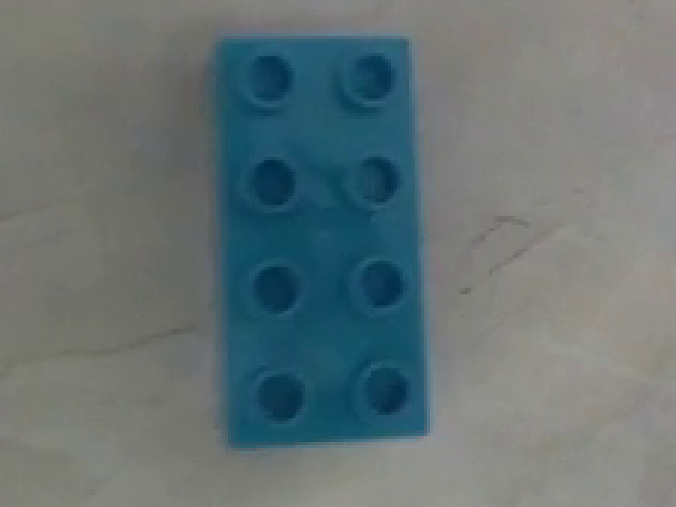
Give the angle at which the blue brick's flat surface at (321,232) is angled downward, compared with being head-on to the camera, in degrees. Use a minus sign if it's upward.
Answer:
-3
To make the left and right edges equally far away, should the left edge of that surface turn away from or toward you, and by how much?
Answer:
Turn it 10 degrees away from me
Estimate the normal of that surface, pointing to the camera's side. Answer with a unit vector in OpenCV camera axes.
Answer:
(0.19, -0.04, -0.98)
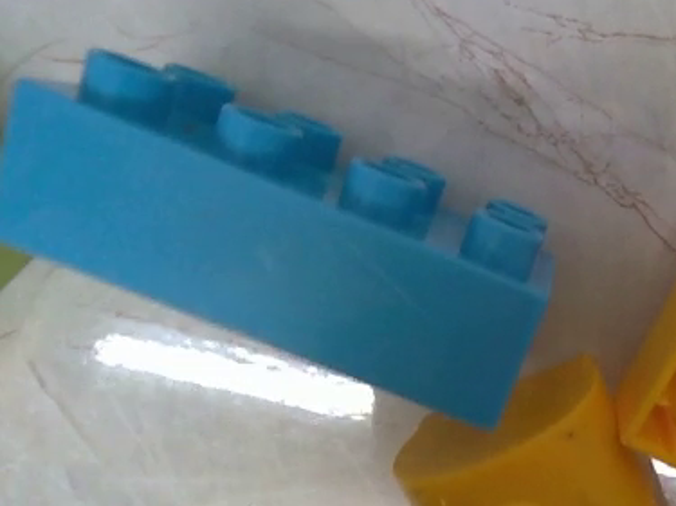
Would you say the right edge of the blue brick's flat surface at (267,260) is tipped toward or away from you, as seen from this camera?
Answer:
Toward
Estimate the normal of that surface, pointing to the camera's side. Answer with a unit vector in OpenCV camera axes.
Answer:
(-0.30, 0.16, -0.94)
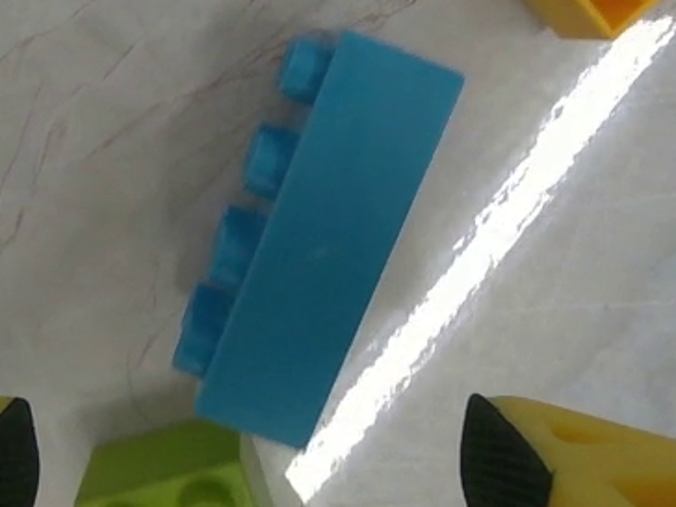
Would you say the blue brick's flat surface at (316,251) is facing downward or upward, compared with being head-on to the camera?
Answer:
Down
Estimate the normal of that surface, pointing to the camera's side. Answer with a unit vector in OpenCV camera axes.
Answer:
(0.12, 0.28, -0.95)
